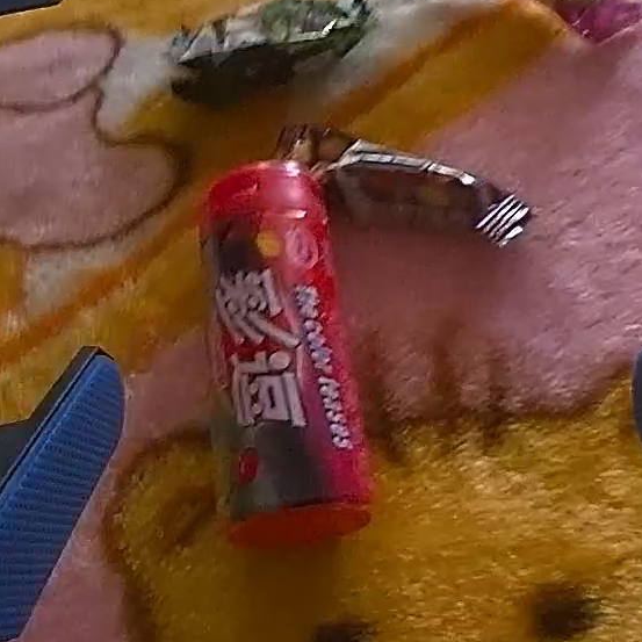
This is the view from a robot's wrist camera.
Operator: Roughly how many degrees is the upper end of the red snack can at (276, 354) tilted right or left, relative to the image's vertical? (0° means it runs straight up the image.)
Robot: left by 7°
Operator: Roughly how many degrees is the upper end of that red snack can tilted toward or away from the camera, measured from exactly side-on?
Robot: away by 29°
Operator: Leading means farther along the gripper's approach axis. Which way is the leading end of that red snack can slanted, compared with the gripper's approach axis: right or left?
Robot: left
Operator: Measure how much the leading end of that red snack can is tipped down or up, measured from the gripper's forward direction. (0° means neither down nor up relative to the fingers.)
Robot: up by 34°
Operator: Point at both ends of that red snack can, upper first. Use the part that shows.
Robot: (257, 162) and (301, 545)
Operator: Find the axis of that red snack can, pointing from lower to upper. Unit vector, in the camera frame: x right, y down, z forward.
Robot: [-0.13, -0.86, 0.49]
